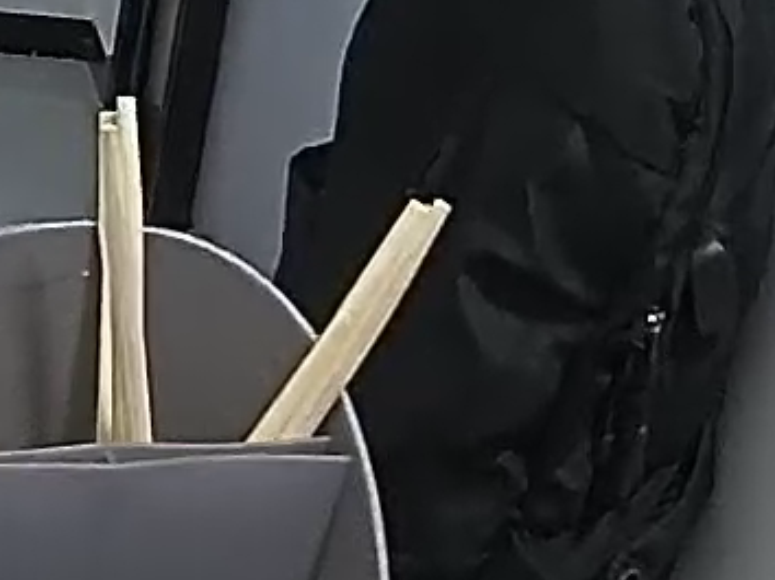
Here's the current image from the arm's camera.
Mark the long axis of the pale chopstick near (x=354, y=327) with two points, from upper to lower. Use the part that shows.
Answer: (x=437, y=197) and (x=268, y=455)
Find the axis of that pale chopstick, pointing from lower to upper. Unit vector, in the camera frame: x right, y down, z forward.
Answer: x=0.54, y=-0.81, z=-0.23
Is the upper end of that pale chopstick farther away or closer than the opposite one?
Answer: closer
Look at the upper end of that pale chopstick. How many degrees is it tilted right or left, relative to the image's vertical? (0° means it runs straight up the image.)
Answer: right by 33 deg
